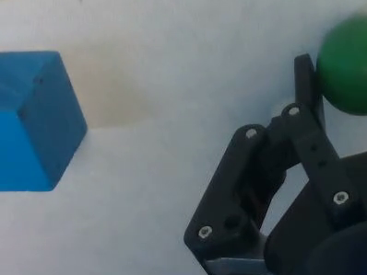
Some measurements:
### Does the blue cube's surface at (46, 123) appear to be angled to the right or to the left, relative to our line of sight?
To the right.

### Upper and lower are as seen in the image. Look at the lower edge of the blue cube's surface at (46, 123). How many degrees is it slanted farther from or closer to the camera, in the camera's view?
3° closer to the camera.

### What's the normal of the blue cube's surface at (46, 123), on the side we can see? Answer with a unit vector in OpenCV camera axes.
x=0.96, y=-0.01, z=-0.28

